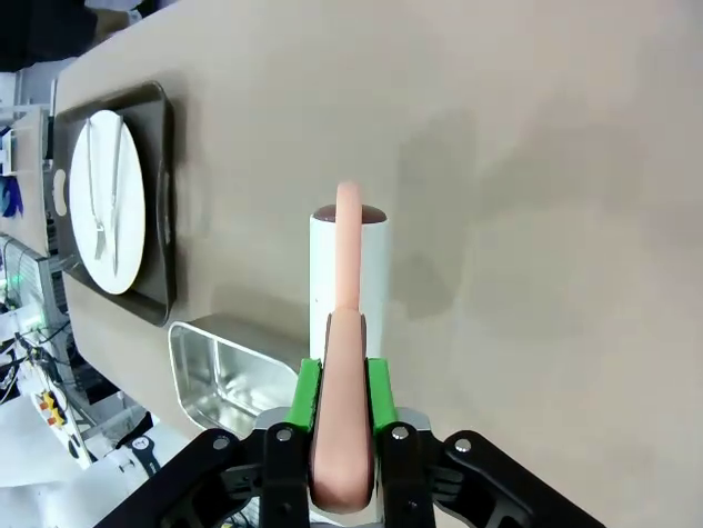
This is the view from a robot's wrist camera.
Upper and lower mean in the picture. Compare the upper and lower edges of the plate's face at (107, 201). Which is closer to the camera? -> upper
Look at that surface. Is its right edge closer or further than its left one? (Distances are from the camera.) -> closer
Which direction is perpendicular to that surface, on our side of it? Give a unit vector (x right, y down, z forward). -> [-0.51, 0.23, -0.83]
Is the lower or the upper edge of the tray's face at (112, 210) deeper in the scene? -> lower
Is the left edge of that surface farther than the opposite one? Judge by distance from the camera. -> yep
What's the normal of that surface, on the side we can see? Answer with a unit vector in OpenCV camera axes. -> [-0.51, 0.23, -0.83]
